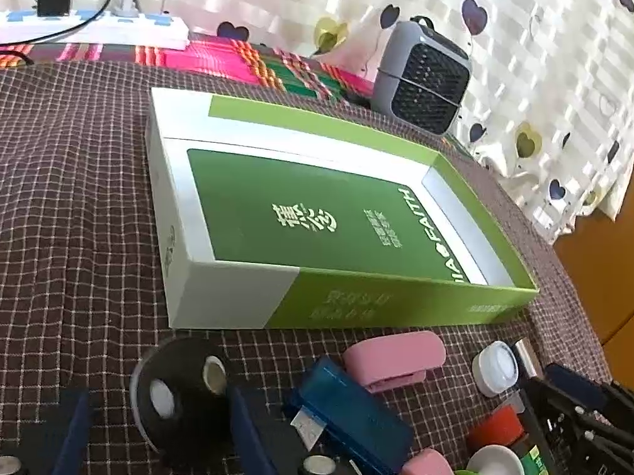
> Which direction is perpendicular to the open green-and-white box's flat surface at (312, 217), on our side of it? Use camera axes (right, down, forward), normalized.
(0.43, -0.70, -0.57)
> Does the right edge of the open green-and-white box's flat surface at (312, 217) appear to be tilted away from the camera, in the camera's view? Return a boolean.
true
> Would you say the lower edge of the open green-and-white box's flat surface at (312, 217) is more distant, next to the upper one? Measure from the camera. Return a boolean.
false
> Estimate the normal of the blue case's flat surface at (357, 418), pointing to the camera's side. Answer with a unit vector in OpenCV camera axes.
(0.42, -0.68, -0.60)
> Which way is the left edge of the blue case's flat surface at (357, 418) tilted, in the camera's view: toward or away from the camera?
toward
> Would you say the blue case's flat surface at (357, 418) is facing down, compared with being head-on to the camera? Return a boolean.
false
